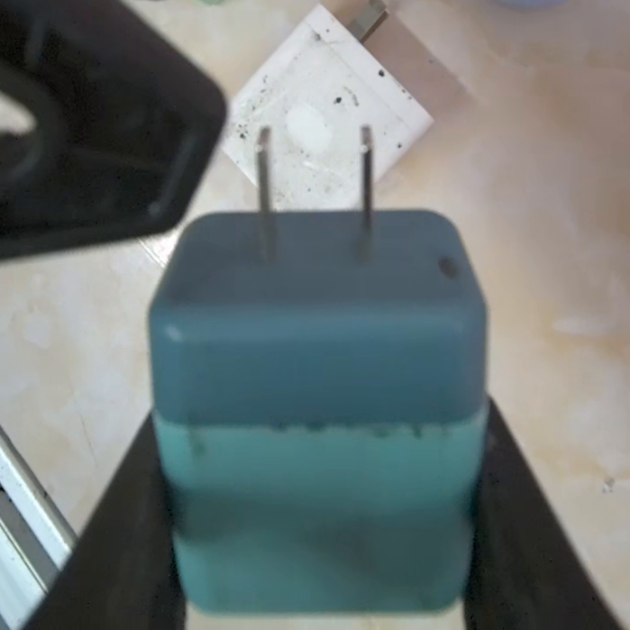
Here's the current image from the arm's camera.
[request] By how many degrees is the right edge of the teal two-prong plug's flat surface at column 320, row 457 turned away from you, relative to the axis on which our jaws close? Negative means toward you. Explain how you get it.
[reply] Normal (right, down, forward): [-0.01, 0.55, -0.83]
Line between the fingertips: [1.00, -0.01, 0.00]
Result: -1
